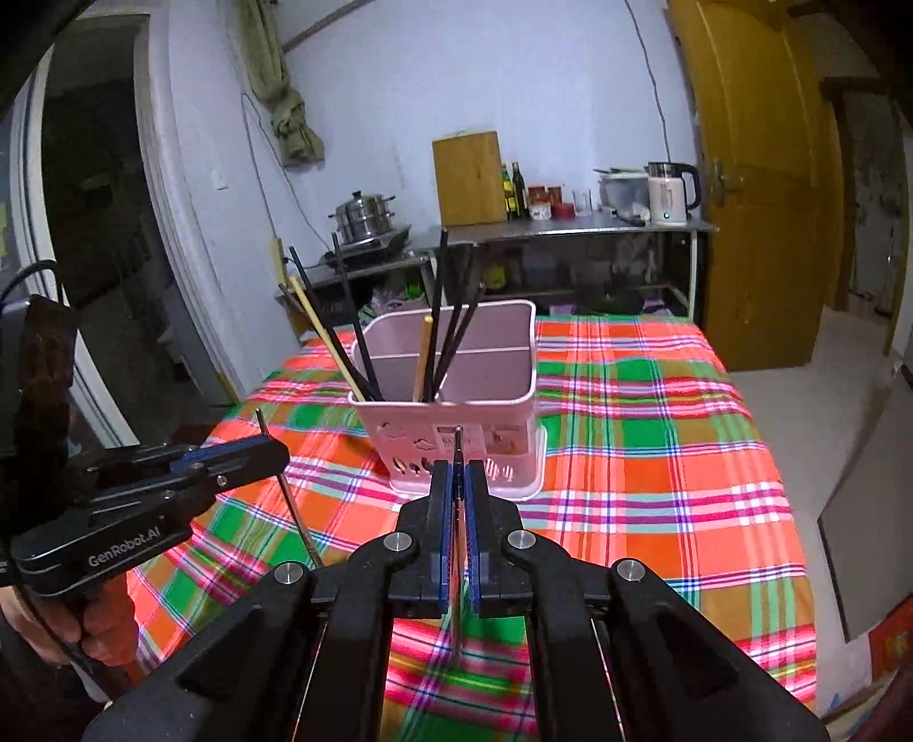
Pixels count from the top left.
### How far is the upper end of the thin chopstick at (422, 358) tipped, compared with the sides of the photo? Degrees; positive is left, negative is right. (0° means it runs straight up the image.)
-9

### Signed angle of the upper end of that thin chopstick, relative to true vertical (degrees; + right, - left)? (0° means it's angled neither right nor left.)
19

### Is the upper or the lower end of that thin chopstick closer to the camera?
the upper end

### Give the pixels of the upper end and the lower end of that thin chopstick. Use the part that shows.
(429, 315) and (416, 401)

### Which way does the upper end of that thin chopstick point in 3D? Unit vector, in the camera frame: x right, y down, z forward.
x=0.18, y=-0.67, z=-0.72

